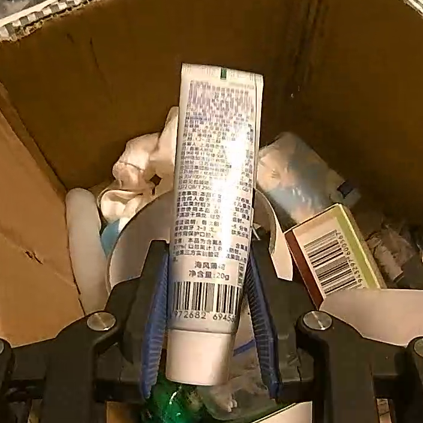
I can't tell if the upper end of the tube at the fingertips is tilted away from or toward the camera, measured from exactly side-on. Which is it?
Away
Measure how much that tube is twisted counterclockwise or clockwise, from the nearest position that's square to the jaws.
Clockwise by 6 deg
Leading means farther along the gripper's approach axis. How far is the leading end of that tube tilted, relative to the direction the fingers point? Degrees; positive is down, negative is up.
-50
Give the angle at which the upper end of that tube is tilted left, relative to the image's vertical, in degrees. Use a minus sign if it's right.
-5
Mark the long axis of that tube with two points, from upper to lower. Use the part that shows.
<223, 67> and <196, 385>
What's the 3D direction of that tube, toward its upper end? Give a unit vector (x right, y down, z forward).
[0.08, -0.96, 0.28]
